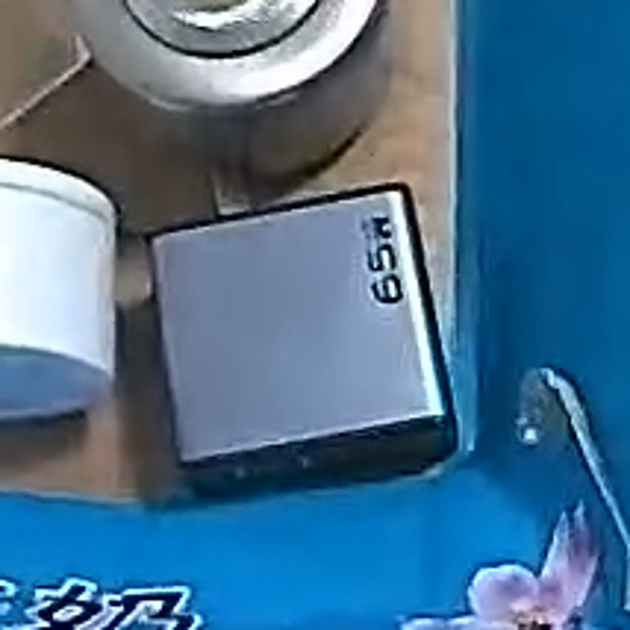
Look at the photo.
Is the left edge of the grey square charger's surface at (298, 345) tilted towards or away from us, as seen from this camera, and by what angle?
5 deg away from us
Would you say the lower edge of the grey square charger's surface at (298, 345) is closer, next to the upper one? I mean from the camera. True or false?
true
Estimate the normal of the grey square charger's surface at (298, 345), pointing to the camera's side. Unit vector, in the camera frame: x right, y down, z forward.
x=-0.08, y=-0.26, z=-0.96
